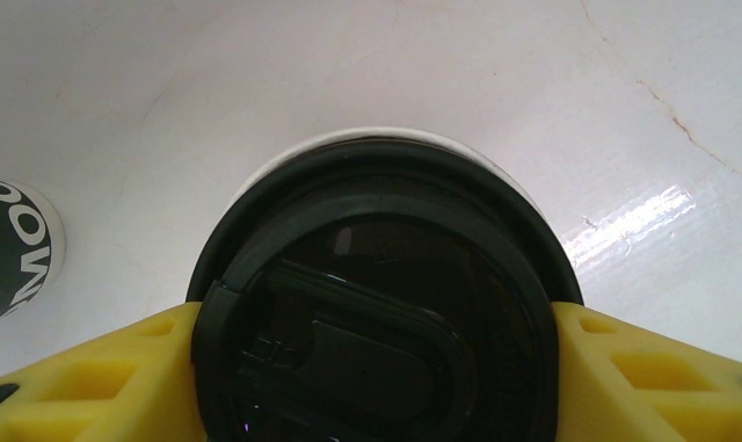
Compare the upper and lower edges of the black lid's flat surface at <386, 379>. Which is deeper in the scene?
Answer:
Lower.
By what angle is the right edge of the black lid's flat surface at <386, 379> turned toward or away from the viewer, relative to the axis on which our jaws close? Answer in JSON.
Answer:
{"direction": "none", "degrees": 0}
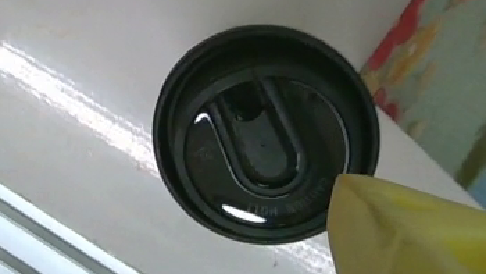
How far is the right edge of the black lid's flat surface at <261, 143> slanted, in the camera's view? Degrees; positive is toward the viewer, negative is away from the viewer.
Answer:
-4
